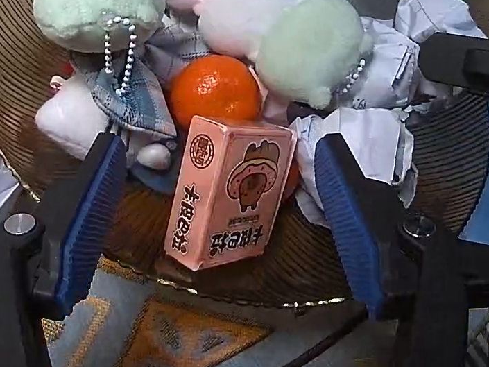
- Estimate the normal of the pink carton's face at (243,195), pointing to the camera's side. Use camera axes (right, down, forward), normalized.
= [0.72, 0.27, -0.64]
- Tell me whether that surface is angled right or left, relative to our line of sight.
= right
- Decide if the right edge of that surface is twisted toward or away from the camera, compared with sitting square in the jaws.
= away
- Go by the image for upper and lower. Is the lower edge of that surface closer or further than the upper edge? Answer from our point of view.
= further
